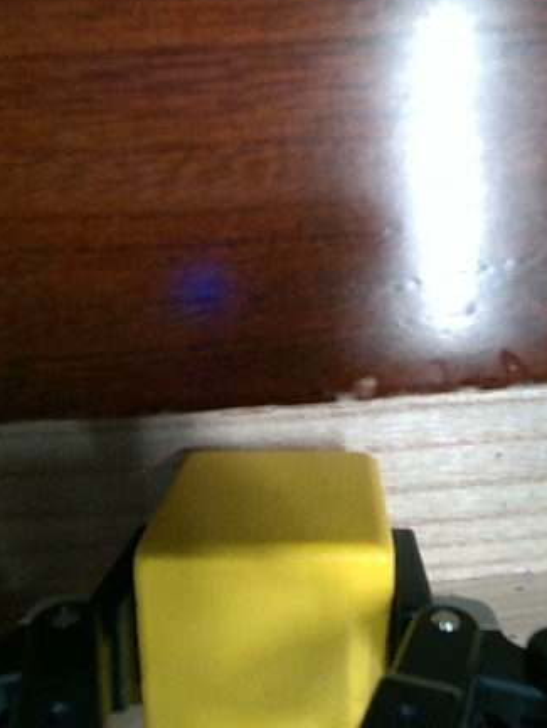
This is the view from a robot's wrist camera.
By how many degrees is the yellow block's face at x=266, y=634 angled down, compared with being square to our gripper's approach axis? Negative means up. 2
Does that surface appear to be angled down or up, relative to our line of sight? Down.
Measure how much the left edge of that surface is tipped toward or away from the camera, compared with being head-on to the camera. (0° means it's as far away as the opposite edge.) Away by 4 deg.
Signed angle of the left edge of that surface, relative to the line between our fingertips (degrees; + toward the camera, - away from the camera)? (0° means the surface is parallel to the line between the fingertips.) 0
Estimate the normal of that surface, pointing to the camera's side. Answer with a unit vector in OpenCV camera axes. (-0.06, 0.21, -0.98)
